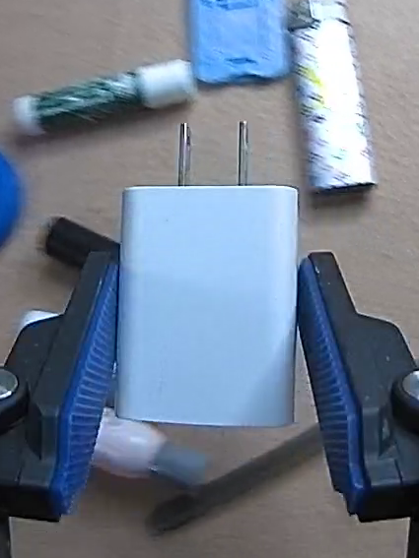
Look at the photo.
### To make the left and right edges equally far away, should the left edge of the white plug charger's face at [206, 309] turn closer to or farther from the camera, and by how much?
Turn it closer to the camera by 6 degrees.

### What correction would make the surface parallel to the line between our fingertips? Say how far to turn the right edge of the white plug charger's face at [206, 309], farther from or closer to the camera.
Turn it farther from the camera by 6 degrees.

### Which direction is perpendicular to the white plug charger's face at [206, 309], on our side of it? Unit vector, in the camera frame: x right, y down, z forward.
x=-0.10, y=-0.04, z=-0.99

